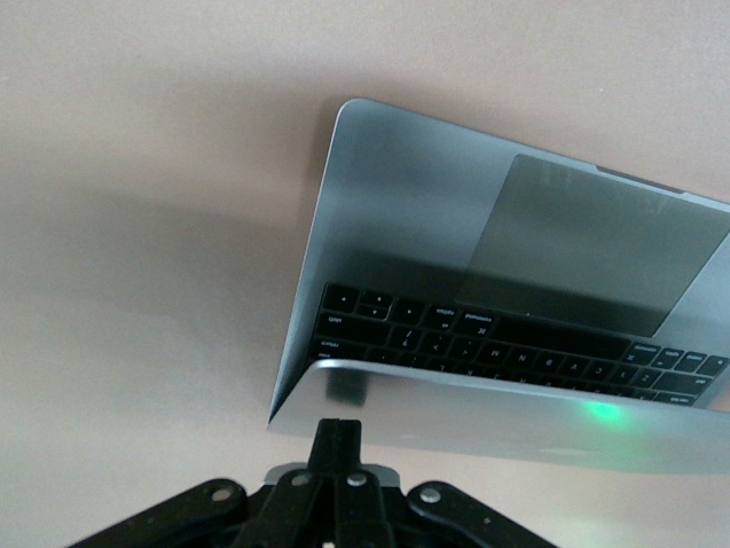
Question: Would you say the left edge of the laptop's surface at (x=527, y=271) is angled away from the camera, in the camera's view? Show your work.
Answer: Normal (right, down, forward): [0.09, 0.51, -0.86]
Result: nope

